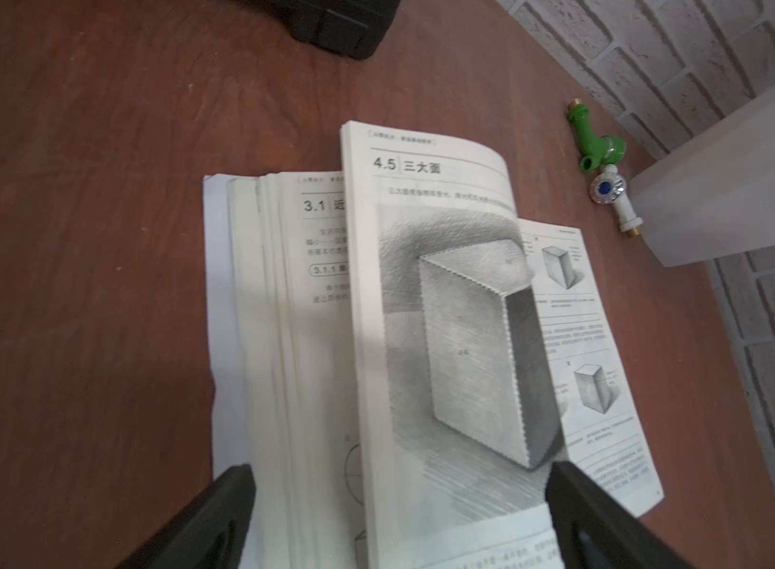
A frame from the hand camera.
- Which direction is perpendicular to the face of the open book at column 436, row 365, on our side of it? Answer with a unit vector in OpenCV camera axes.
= [0.34, -0.31, -0.89]
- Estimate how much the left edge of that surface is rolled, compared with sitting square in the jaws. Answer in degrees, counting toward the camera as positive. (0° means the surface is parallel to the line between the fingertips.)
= 23
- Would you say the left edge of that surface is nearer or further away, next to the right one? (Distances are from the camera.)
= nearer
